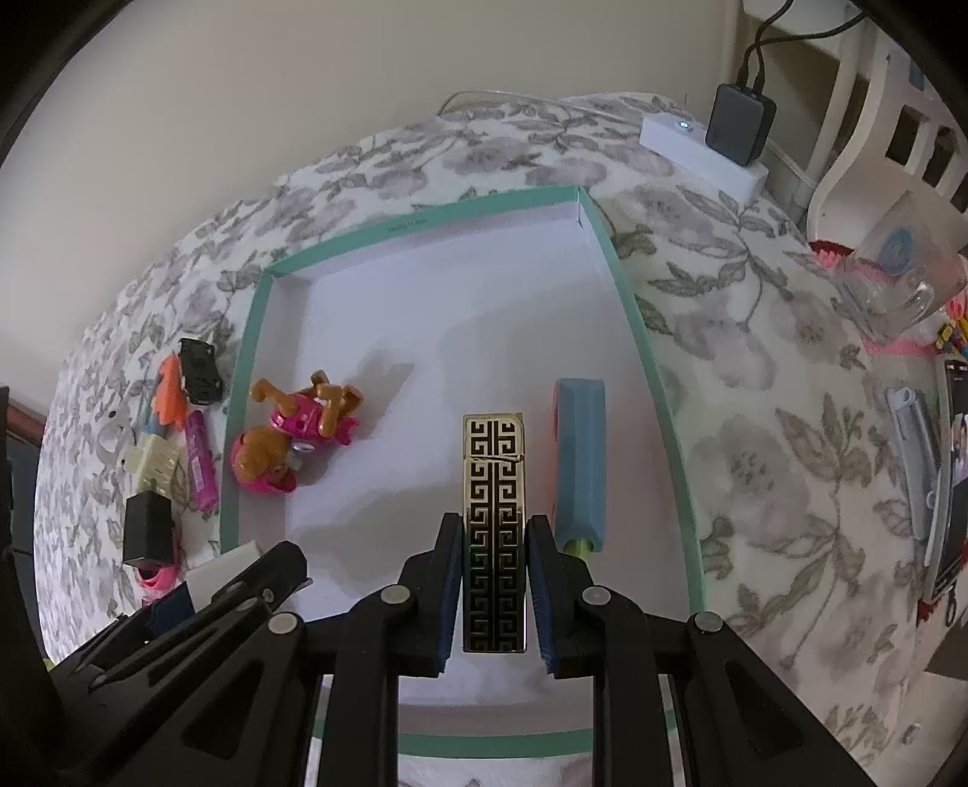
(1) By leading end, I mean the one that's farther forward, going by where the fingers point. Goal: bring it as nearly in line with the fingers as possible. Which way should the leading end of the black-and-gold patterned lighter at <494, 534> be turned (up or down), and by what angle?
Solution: turn it down by 56 degrees
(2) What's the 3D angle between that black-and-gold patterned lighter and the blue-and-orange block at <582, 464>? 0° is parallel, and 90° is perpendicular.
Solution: 4 degrees
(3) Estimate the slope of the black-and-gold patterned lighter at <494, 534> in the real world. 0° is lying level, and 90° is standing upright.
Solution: 1 degree
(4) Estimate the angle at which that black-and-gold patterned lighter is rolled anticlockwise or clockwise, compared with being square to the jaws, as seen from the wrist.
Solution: clockwise by 1 degree
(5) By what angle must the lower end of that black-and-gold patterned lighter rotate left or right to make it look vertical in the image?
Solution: turn it right by 1 degree
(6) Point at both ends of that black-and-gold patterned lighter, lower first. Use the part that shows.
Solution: <492, 653> and <495, 413>
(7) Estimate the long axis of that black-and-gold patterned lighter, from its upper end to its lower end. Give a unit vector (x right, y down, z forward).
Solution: (-0.02, 0.91, -0.40)
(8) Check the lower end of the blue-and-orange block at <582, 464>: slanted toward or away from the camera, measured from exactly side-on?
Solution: toward
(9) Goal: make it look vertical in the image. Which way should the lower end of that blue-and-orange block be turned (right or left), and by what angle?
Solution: turn it right by 2 degrees
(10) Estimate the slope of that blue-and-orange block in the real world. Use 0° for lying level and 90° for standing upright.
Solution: 0 degrees
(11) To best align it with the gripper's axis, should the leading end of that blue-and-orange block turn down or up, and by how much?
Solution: turn it down by 58 degrees
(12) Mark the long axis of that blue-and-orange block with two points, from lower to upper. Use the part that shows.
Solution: <578, 551> and <583, 377>
